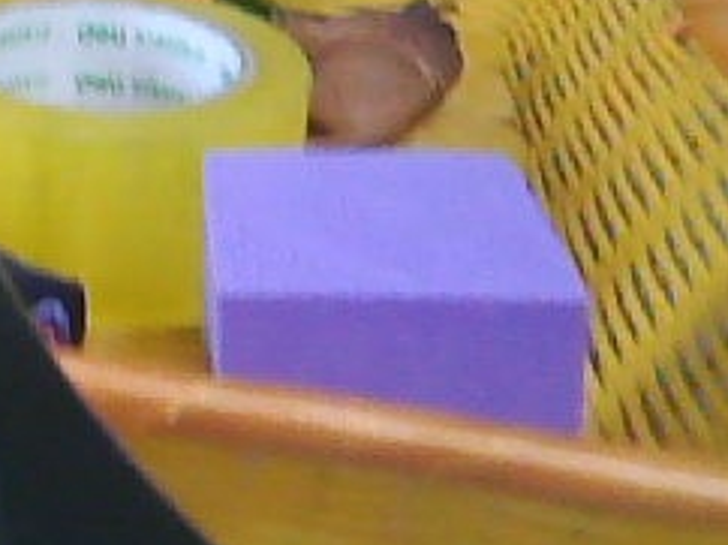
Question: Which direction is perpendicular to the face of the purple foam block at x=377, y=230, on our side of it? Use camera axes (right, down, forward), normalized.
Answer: x=0.05, y=-0.87, z=-0.49

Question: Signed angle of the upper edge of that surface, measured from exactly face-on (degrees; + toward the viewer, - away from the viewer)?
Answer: -62

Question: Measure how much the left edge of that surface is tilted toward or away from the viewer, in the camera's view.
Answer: 6 degrees toward the viewer

